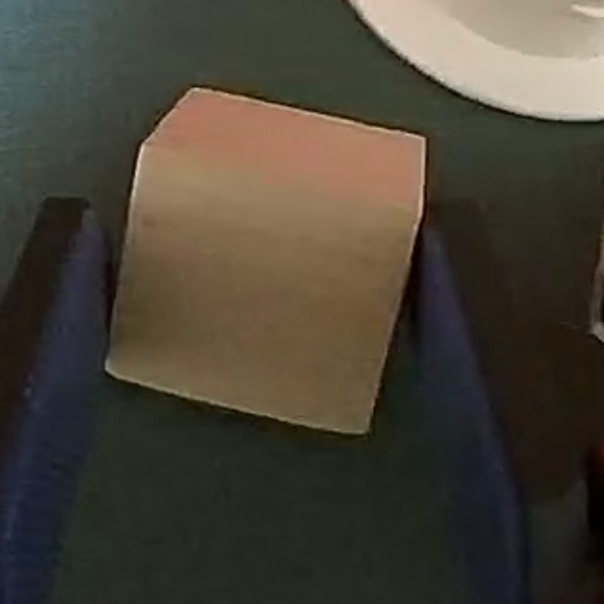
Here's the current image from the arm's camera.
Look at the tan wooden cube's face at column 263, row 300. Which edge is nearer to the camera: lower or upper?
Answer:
Upper
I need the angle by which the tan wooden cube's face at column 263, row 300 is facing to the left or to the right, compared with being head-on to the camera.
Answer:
Left by 10°
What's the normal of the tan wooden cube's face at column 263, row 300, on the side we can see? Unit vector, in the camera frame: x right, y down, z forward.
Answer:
[-0.12, 0.52, -0.84]
